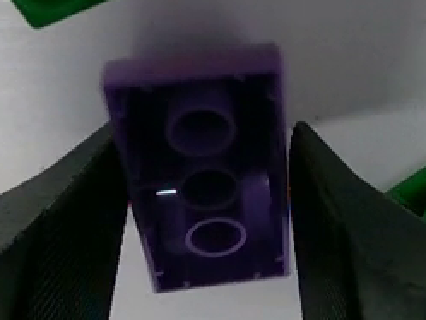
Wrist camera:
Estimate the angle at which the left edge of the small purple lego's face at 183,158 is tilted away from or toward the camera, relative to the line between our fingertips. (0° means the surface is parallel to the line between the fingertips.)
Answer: toward the camera by 5°
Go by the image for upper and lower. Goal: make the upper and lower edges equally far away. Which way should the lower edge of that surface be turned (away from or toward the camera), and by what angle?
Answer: turn it toward the camera by 44°
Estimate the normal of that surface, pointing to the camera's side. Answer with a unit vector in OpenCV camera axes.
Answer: (0.05, 0.70, -0.71)
